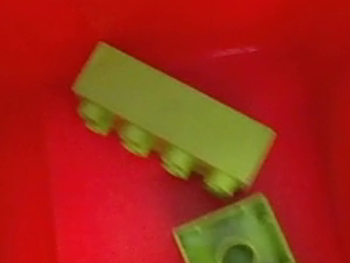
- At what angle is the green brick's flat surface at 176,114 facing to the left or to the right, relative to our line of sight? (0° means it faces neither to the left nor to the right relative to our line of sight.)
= Left by 1 degree
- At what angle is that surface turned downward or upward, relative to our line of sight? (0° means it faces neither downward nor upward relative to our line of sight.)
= Up by 11 degrees
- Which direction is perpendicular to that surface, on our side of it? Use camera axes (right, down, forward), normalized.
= (-0.01, -0.17, -0.99)
